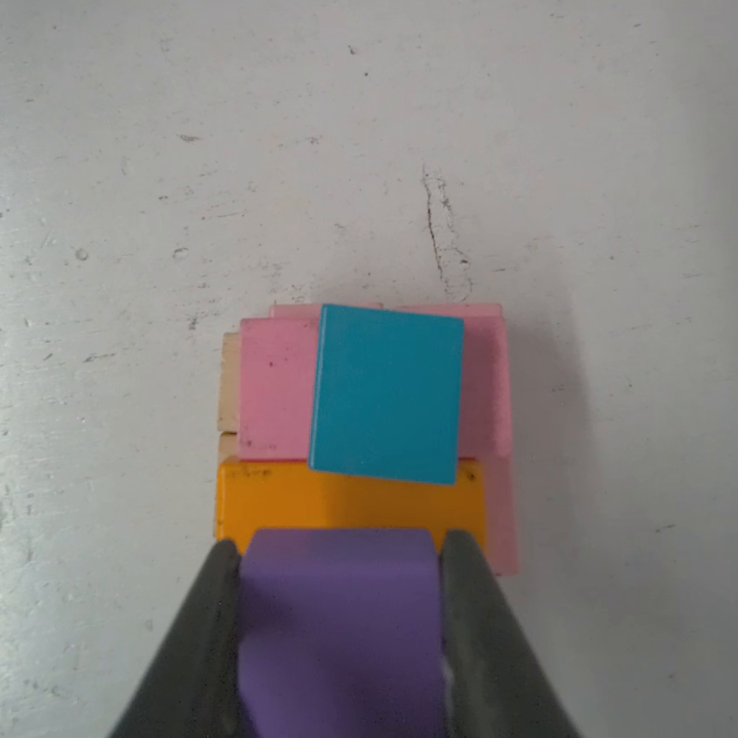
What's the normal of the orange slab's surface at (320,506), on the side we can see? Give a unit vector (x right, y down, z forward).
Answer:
[0.14, 0.03, -0.99]
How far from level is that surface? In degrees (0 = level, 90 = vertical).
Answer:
1 degree.
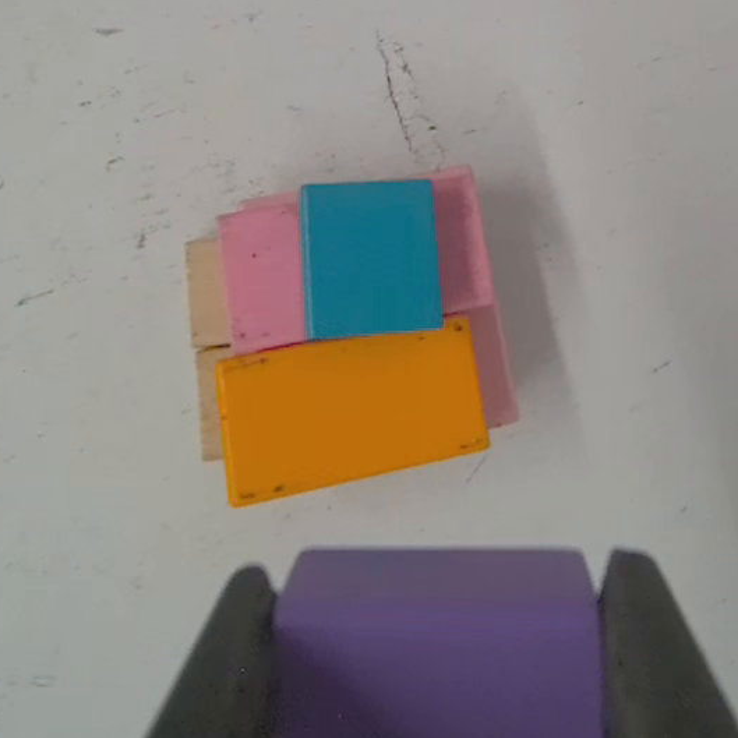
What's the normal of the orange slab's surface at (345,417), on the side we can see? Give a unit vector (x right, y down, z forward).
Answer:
[0.18, 0.08, -0.98]
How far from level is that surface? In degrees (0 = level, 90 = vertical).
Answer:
2 degrees.
